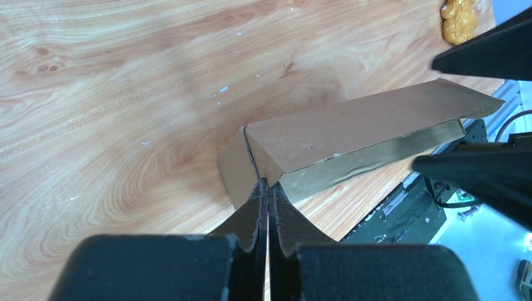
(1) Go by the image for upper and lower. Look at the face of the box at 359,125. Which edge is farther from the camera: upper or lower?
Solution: The upper edge.
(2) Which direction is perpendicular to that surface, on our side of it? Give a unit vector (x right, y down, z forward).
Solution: [0.01, -0.82, -0.58]
